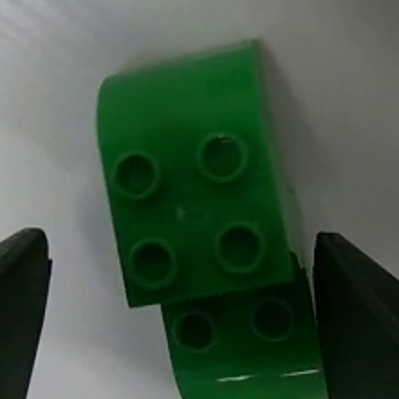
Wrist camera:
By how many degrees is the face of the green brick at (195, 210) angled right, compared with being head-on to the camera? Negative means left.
-6
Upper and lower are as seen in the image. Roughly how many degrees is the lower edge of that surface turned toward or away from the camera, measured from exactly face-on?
Away by 11°
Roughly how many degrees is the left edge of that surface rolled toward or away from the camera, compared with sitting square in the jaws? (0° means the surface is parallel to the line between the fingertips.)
Away by 4°
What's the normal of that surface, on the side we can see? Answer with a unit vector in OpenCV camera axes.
(-0.09, 0.18, -0.98)
